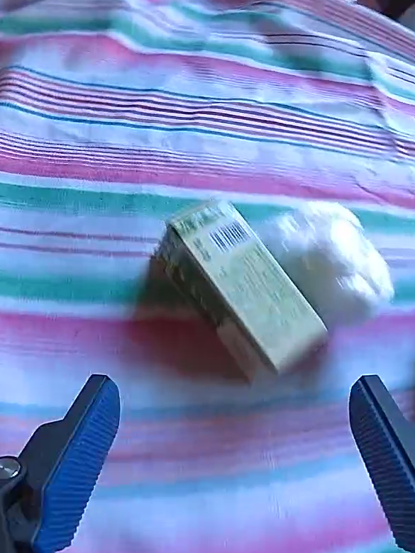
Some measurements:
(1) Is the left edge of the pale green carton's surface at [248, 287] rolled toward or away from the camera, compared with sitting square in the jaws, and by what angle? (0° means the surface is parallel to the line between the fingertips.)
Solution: toward by 17°
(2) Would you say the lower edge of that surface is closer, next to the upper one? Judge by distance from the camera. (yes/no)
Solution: yes
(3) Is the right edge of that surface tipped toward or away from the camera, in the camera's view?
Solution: away
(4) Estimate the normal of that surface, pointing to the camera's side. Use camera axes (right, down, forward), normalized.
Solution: [0.26, -0.42, -0.87]
